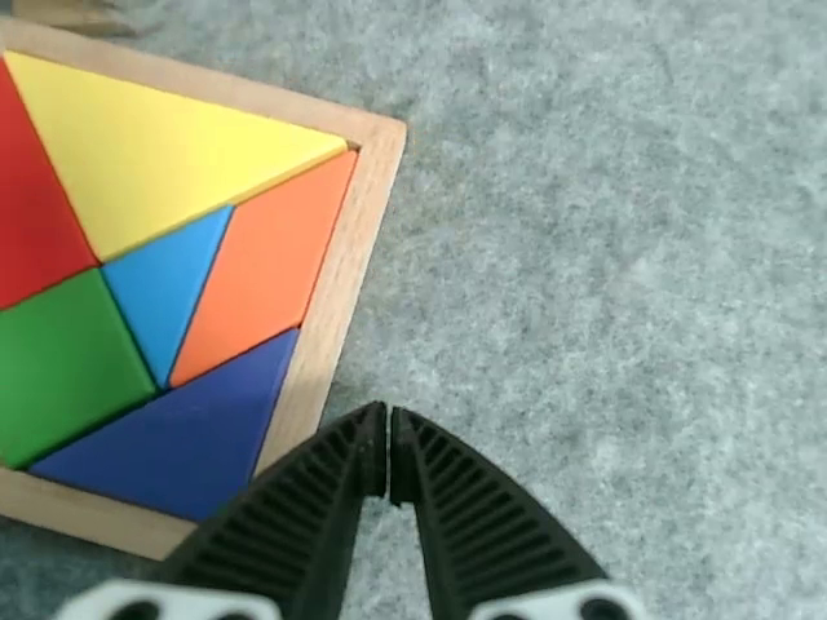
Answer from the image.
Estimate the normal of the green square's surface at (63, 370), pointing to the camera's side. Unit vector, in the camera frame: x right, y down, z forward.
[0.04, -0.23, -0.97]

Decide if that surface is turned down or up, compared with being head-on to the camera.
Up

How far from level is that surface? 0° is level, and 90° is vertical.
2 deg

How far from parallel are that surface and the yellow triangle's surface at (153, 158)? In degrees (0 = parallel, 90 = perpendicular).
2 deg

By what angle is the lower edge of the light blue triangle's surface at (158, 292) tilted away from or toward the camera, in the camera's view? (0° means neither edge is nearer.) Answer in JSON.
{"direction": "toward", "degrees": 19}

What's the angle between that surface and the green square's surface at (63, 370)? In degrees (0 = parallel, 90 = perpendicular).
3 deg

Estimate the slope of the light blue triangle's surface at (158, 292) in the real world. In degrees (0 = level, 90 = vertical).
1 deg

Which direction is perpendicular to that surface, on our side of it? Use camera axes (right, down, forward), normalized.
[0.03, -0.28, -0.96]

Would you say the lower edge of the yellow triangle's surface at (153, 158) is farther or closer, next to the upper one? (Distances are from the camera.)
Closer

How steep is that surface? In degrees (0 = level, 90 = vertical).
0 deg

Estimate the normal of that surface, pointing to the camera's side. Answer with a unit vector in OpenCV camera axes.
[0.03, -0.26, -0.97]

